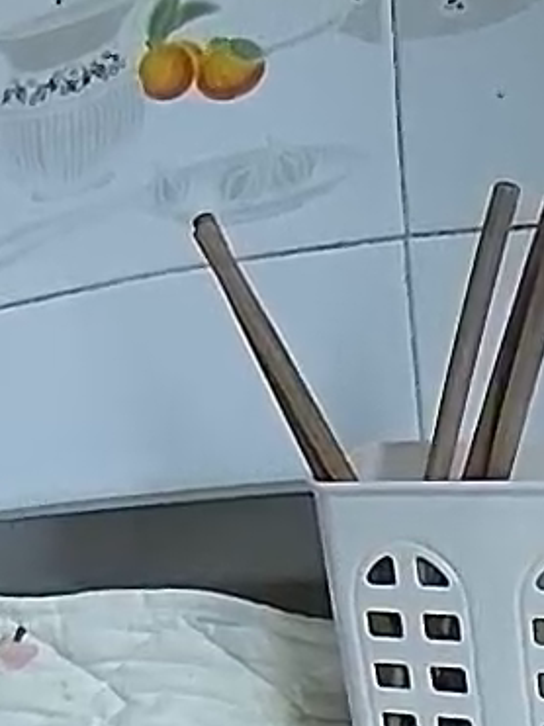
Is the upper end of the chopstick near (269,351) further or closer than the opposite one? closer
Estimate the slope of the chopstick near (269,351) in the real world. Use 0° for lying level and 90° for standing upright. 69 degrees
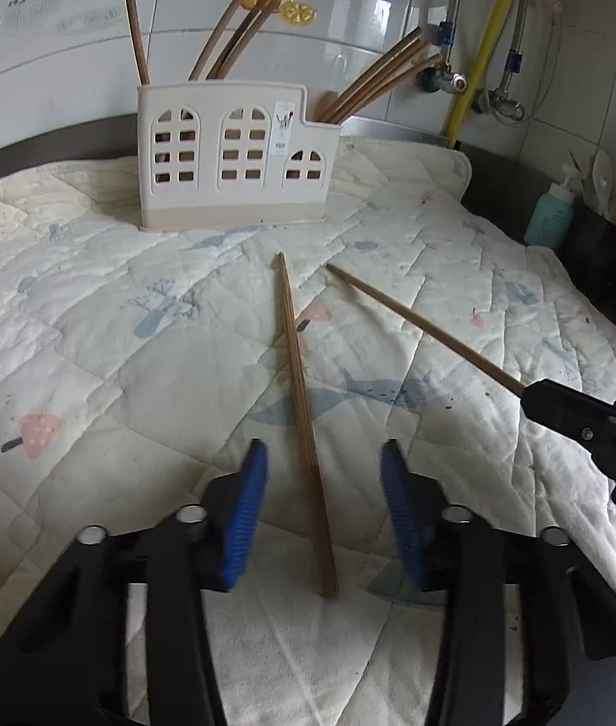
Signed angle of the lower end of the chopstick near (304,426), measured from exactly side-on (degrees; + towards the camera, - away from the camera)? 44
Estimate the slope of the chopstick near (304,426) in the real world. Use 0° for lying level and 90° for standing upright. 1 degree
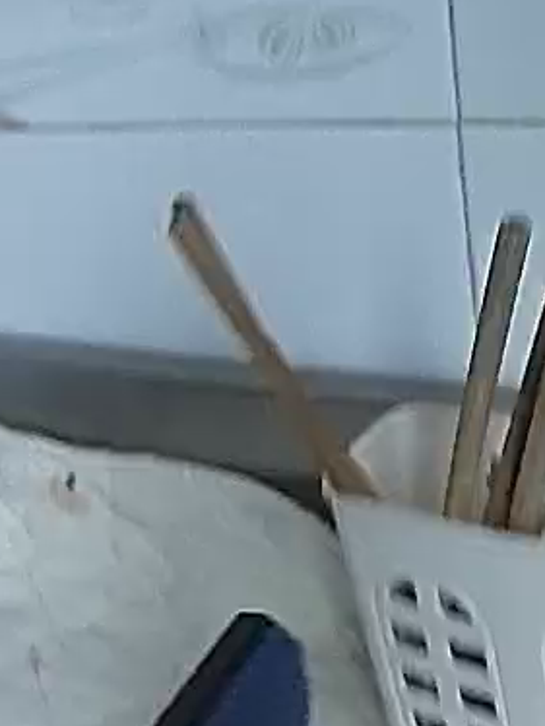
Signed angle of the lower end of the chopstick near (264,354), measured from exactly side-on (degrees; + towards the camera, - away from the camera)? -26
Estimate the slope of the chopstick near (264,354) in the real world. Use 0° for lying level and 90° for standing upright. 69 degrees
